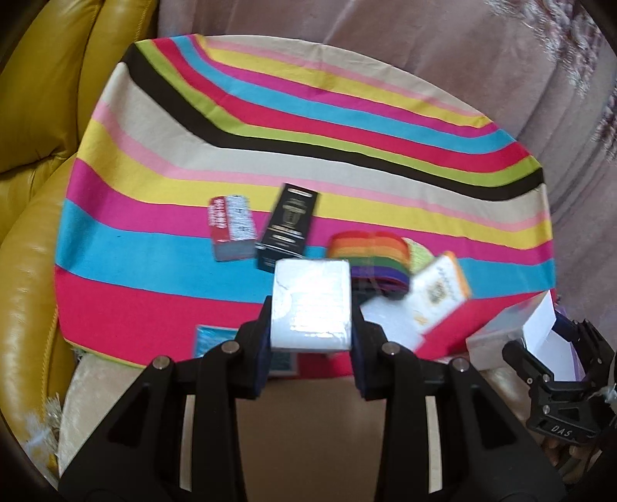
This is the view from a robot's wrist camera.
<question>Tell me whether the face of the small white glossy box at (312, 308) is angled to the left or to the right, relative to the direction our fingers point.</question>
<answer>right</answer>
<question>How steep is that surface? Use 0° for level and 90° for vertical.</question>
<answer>13°</answer>
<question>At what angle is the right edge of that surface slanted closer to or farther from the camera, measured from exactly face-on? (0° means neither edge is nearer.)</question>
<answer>farther by 8°</answer>
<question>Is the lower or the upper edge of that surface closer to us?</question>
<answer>lower</answer>
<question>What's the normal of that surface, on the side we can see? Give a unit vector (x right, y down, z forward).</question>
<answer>[0.11, -0.41, -0.91]</answer>
